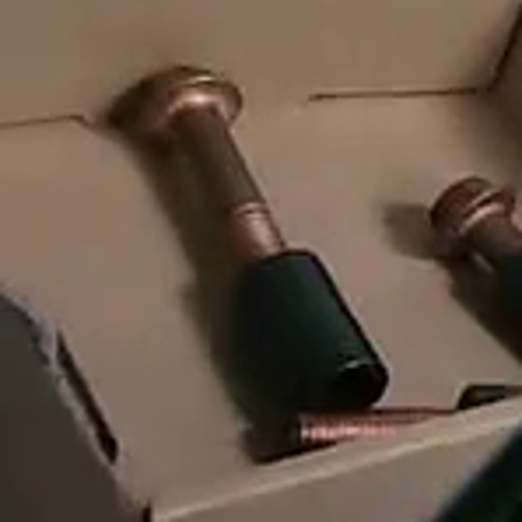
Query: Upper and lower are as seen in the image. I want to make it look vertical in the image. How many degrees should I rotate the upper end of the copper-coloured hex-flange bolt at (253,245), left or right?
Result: turn it right by 25 deg
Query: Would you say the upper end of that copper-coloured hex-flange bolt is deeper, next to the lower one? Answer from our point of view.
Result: yep
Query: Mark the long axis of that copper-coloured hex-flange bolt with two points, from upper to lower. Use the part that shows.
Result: (171,67) and (335,423)
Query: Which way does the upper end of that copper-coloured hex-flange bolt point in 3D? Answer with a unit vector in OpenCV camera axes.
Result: (-0.29, -0.63, 0.72)
